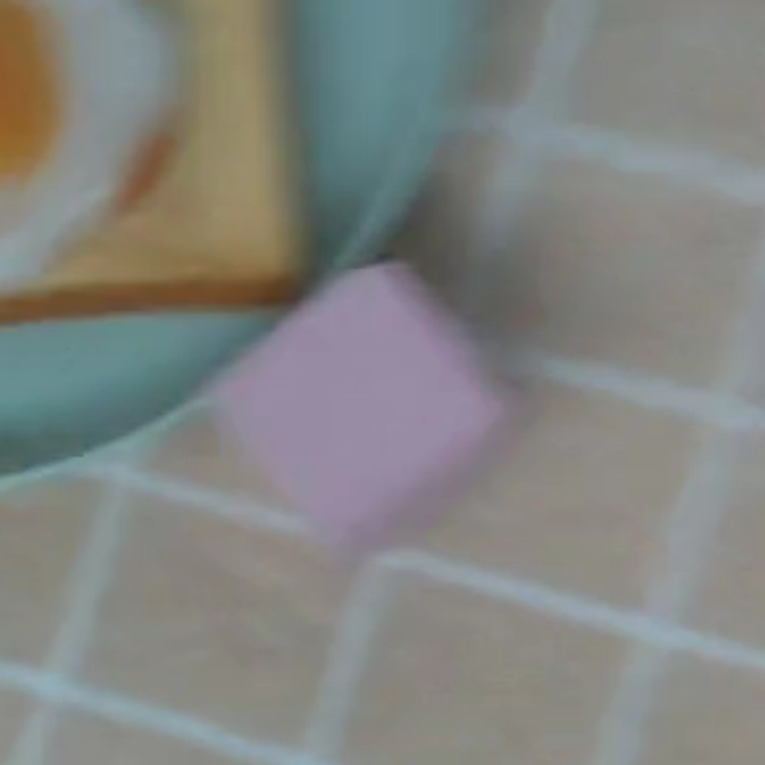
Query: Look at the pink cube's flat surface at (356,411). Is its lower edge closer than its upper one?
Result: Yes.
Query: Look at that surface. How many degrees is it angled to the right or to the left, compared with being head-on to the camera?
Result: 4° to the left.
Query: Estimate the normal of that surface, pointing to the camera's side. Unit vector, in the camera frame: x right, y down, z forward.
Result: x=-0.05, y=-0.22, z=-0.97
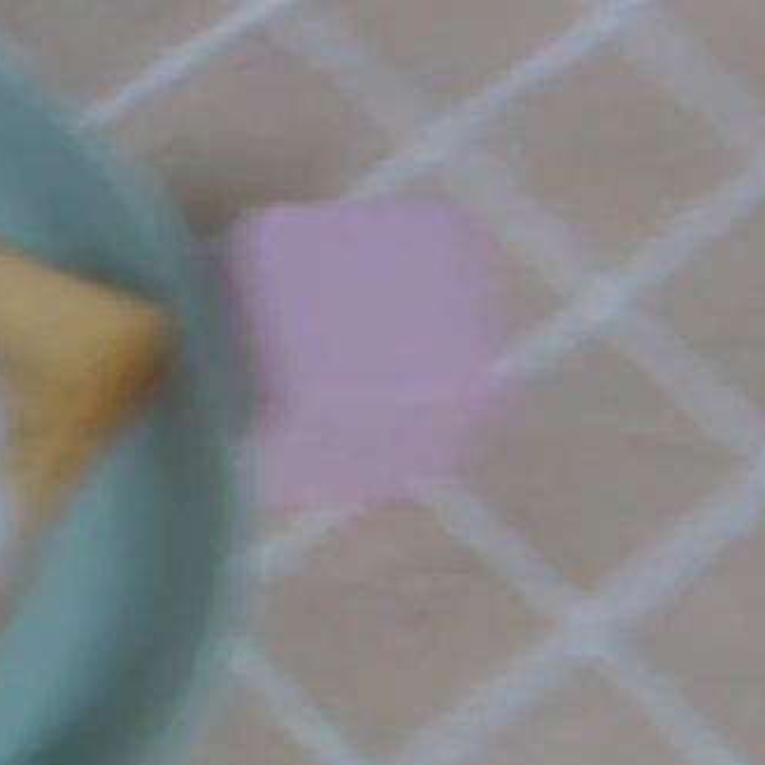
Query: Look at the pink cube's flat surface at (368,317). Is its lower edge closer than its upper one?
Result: Yes.
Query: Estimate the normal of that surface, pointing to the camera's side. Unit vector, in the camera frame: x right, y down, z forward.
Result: x=0.36, y=-0.51, z=-0.78
